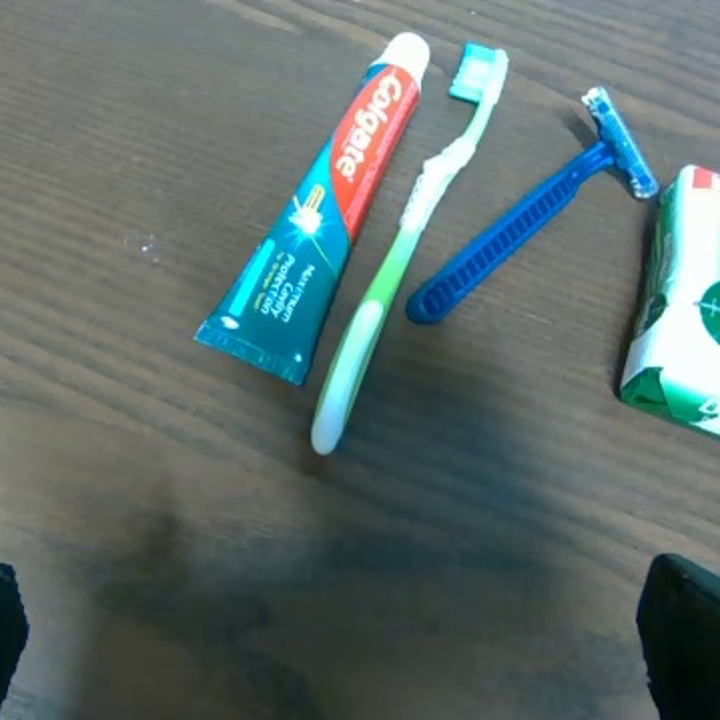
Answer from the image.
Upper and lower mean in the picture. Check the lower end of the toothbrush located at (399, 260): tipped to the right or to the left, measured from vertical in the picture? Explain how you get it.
Ends: lower (304, 446); upper (505, 52)
Result: to the left
